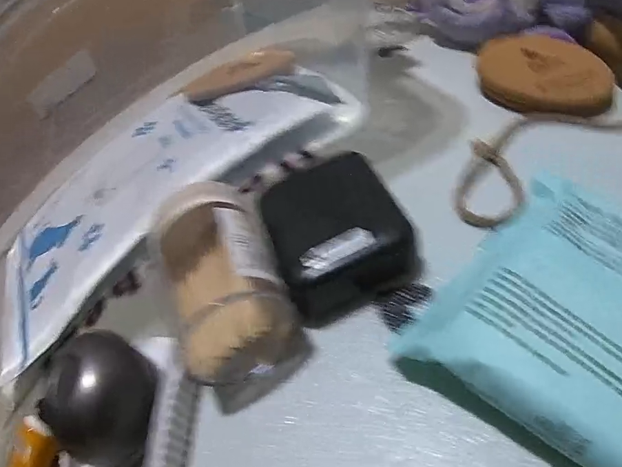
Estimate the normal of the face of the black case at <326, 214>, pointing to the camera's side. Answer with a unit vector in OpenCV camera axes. (-0.28, -0.68, -0.67)
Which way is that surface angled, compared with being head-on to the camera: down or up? up
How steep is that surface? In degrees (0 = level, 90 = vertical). 1 degree
